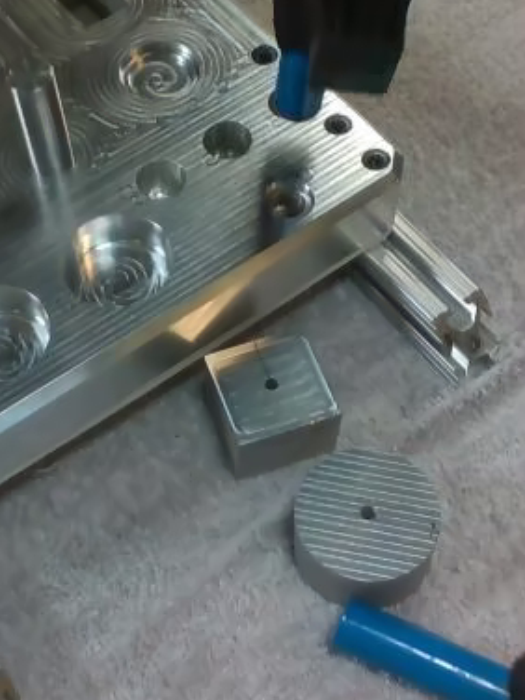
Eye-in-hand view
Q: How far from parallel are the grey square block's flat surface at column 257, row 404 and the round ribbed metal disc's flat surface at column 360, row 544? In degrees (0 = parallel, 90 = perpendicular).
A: 0 deg
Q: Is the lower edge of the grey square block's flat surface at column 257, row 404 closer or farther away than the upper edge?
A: closer
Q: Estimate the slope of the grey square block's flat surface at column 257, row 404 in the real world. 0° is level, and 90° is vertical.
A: 1 deg
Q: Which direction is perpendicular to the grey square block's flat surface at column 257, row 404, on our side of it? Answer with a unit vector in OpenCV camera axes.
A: x=-0.01, y=-0.52, z=-0.85
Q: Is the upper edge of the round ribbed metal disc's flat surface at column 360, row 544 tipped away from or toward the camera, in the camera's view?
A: away
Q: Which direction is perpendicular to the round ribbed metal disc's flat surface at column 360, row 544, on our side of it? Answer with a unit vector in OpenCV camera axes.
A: x=-0.01, y=-0.51, z=-0.86
